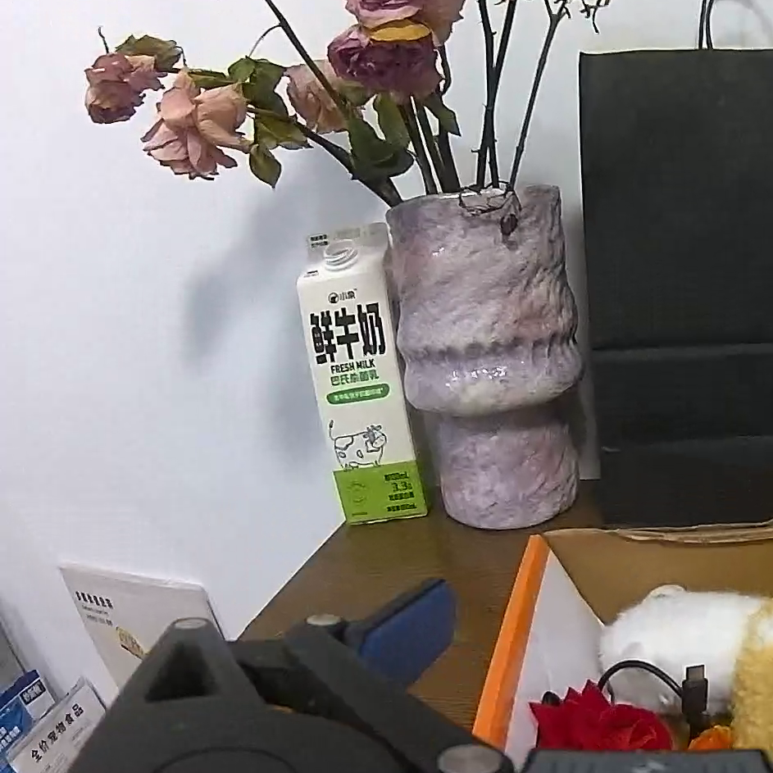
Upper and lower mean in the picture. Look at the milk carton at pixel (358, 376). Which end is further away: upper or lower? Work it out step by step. Ends: upper (341, 229); lower (387, 522)
Axis, lower to upper (right, down, forward): [-0.16, -0.97, -0.18]
Result: lower
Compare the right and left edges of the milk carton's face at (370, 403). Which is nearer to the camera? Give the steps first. Normal (right, down, forward): [-0.21, 0.22, -0.95]
Result: right
